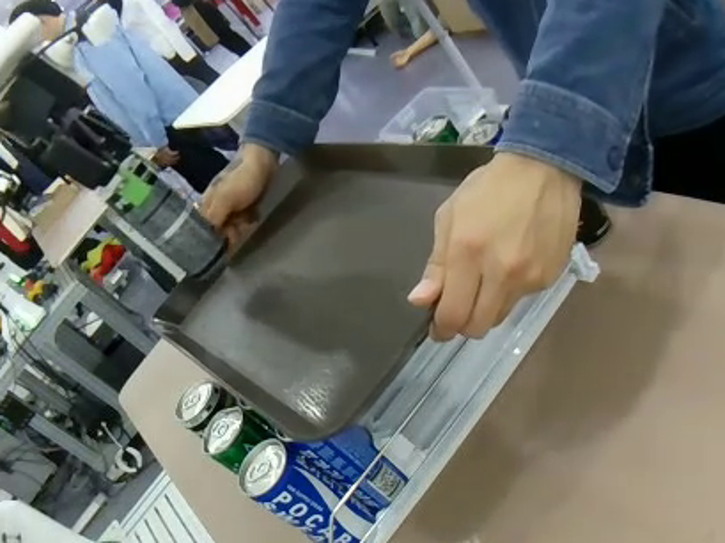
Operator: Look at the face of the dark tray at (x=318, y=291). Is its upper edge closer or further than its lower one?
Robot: further
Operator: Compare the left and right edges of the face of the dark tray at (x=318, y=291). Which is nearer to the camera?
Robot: the right edge
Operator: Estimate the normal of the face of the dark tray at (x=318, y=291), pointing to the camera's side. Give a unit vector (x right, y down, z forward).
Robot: [-0.56, -0.62, -0.55]
